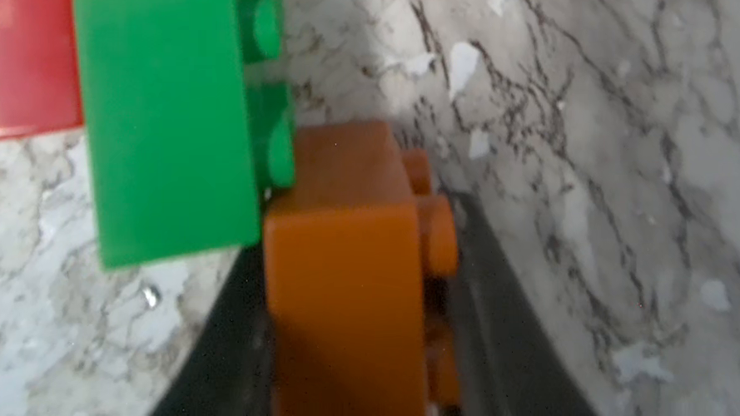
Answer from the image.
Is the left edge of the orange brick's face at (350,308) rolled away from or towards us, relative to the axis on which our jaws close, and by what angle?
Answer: Towards by 5°.
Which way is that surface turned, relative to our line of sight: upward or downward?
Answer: Down.
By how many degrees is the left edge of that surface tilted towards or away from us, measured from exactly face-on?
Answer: Towards by 5°.
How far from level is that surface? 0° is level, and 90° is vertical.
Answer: 3°.
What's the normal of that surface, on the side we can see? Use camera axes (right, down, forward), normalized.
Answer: x=0.10, y=0.45, z=-0.89
